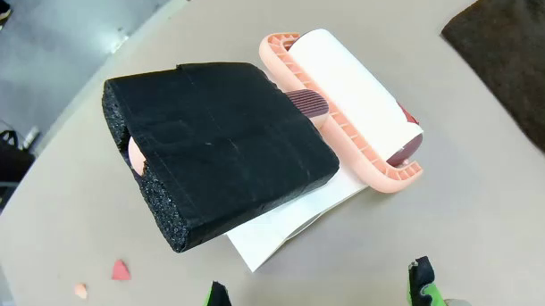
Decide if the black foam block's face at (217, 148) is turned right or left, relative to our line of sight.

Right.

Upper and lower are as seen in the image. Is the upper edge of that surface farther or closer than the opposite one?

Farther.

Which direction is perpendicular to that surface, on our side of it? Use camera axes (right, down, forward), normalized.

(0.40, -0.59, -0.70)

